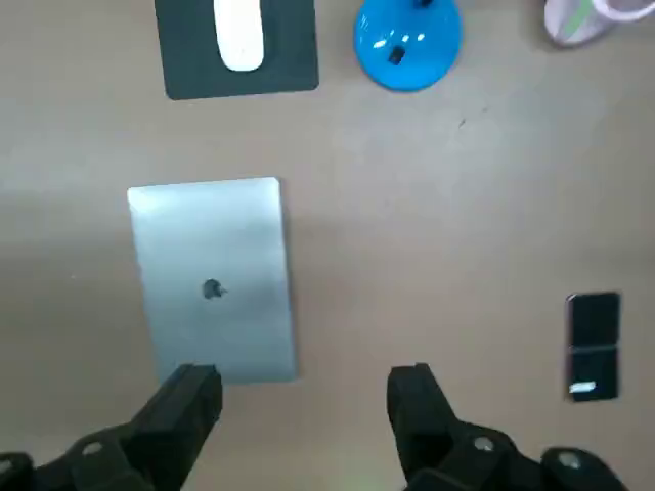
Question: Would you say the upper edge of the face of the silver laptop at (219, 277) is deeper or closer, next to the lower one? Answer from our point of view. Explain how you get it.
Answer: Normal (right, down, forward): x=-0.02, y=0.17, z=-0.99
Result: closer

